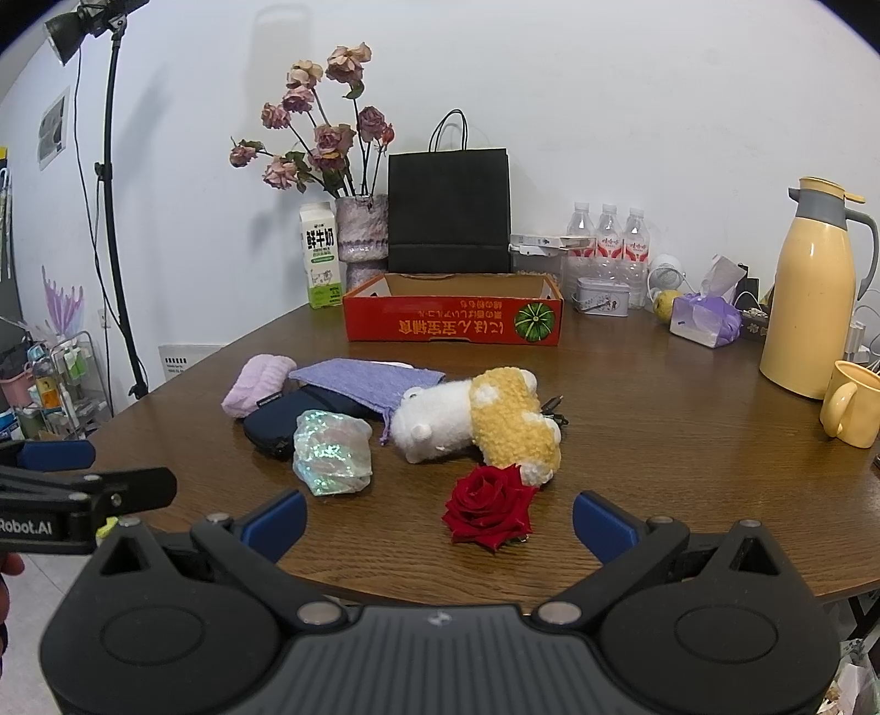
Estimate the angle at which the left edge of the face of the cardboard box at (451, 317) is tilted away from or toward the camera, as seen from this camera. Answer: 7° away from the camera.
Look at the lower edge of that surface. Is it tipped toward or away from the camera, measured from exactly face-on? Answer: Away from the camera.
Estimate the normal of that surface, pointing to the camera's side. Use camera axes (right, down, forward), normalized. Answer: x=-0.14, y=0.39, z=-0.91
